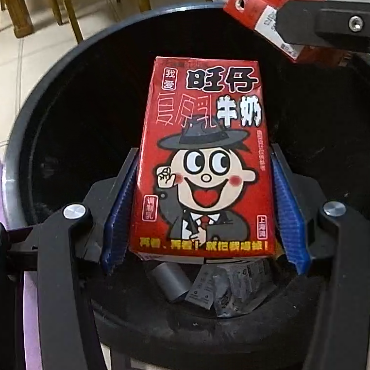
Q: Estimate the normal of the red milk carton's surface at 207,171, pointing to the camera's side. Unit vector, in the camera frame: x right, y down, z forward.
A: x=-0.05, y=-0.37, z=-0.93
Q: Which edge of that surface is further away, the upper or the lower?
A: upper
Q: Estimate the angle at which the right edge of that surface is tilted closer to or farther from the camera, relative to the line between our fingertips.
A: 0°
